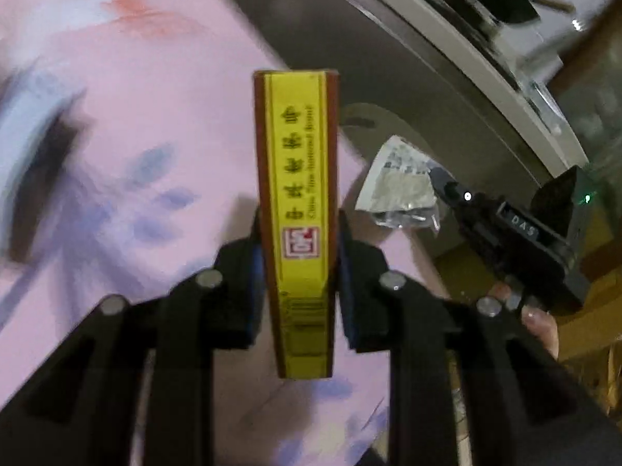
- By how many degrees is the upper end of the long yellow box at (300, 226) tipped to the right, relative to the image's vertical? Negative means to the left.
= -1
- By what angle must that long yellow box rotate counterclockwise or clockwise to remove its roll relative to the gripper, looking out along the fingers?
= turn it CW by 2°
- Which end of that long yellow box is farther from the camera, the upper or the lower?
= lower
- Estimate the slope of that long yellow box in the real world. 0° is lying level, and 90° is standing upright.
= 42°
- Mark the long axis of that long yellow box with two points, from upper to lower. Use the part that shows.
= (297, 69) and (303, 380)
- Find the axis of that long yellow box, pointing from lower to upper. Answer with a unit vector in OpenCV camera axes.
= (-0.01, -0.88, -0.48)
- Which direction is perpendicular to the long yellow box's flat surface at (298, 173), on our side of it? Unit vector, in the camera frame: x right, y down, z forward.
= (0.01, 0.50, -0.87)
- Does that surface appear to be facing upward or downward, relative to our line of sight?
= down
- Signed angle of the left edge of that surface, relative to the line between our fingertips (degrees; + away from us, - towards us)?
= 2
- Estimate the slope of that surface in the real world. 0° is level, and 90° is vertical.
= 59°
